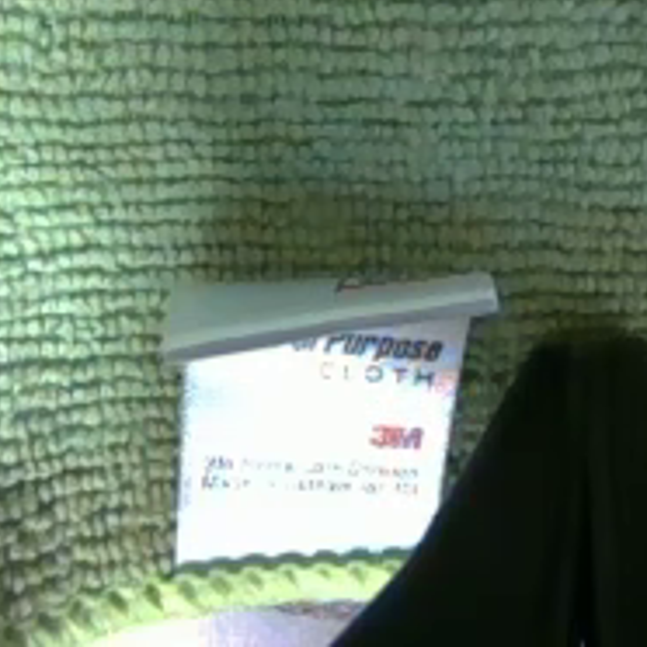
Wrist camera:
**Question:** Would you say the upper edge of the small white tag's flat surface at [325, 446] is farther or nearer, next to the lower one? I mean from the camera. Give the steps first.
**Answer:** Normal (right, down, forward): [-0.06, 0.53, -0.84]
Result: Nearer.

